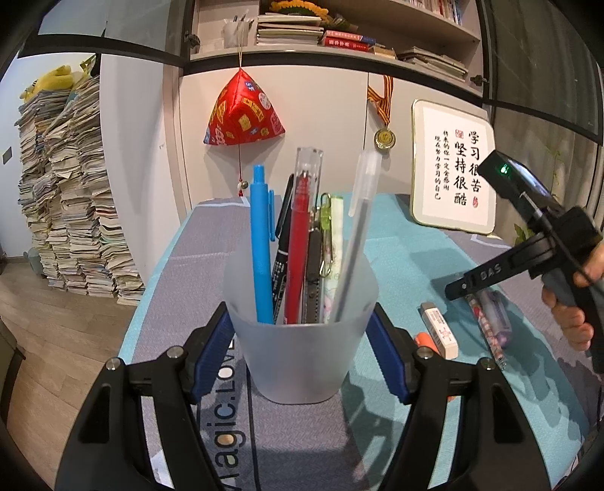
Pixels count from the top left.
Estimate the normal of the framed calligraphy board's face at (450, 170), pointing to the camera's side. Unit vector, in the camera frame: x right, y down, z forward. [-0.15, 0.12, -0.98]
